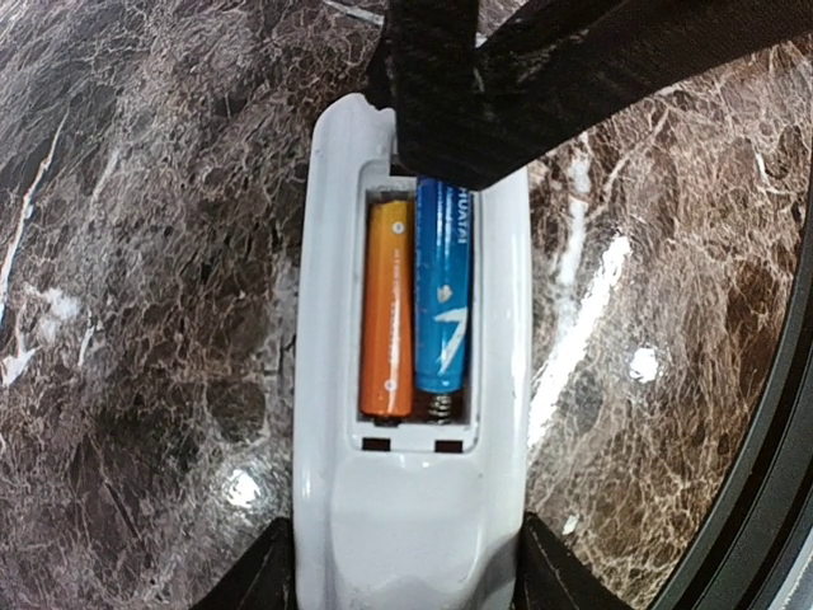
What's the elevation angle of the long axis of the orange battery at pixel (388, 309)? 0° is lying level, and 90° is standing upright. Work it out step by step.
Ends: upper (390, 200); lower (386, 417)
Axis, lower to upper (right, down, forward): [0.01, -0.99, 0.13]
Up: [0.02, -0.13, -0.99]
Result: 0°
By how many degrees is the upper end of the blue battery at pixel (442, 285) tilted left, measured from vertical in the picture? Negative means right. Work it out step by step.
Ends: upper (442, 177); lower (441, 393)
Result: -1
